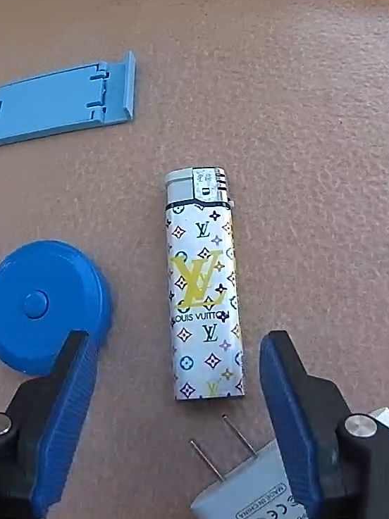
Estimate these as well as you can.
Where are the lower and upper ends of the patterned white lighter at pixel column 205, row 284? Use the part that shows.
column 216, row 400 and column 193, row 168
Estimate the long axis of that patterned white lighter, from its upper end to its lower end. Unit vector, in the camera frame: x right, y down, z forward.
x=0.09, y=0.94, z=-0.32
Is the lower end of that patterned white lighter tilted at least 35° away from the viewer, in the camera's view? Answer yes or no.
no
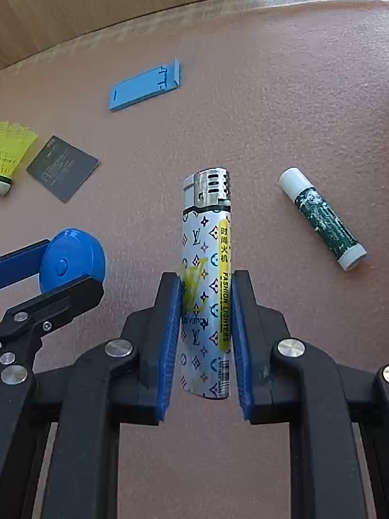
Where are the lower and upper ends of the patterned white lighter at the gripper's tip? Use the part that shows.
column 209, row 400 and column 204, row 167
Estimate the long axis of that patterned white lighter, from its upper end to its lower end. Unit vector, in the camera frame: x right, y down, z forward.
x=0.01, y=0.99, z=-0.10
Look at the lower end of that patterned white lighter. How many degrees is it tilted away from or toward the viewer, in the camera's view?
2° toward
